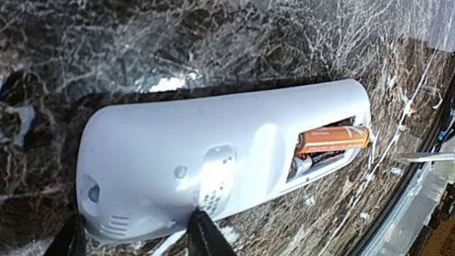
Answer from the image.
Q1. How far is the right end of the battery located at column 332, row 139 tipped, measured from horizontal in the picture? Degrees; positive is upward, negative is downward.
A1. 6

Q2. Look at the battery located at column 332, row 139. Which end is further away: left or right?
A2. The right end.

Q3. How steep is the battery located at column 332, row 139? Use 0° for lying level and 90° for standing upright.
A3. 11°.

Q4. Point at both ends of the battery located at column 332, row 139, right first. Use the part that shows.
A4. column 369, row 134 and column 295, row 143

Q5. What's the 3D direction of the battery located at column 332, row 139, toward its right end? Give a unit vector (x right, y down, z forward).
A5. (0.84, 0.00, 0.54)

